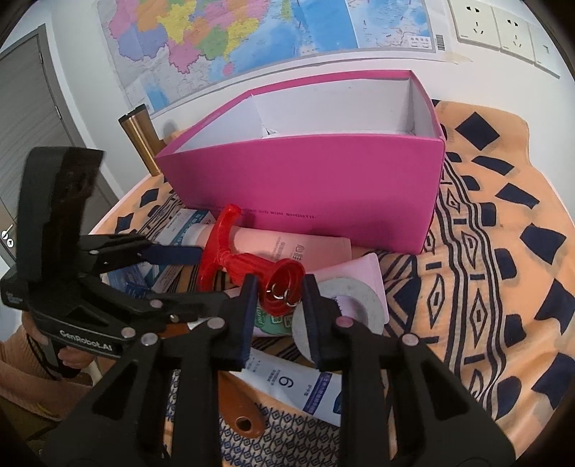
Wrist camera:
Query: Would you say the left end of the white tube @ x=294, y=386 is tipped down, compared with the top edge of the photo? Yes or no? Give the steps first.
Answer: Ends: left x=241, y=361; right x=350, y=404
Result: No
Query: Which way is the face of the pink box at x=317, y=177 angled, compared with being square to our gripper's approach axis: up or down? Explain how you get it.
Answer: Normal (right, down, forward): x=-0.40, y=0.74, z=-0.53
Fingers: x=-0.04, y=-0.29, z=0.96
Result: Down
